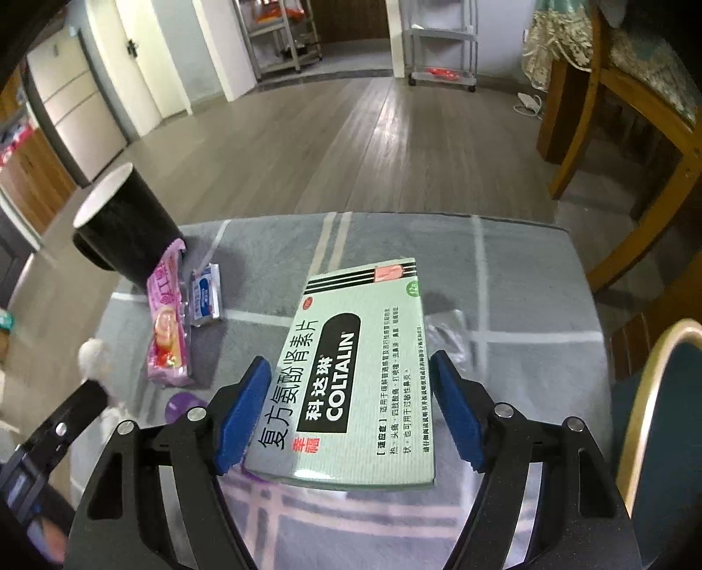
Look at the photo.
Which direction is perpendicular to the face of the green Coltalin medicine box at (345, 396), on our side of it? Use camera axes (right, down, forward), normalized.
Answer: x=-0.28, y=-0.76, z=-0.59
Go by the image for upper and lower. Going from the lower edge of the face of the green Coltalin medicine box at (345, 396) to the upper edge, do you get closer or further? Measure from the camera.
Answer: further
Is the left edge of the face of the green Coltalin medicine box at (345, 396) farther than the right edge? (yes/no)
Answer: yes
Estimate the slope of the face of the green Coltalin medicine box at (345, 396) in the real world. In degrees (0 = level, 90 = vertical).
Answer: 21°
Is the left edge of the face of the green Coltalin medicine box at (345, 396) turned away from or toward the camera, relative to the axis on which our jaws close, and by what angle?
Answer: away by 16°
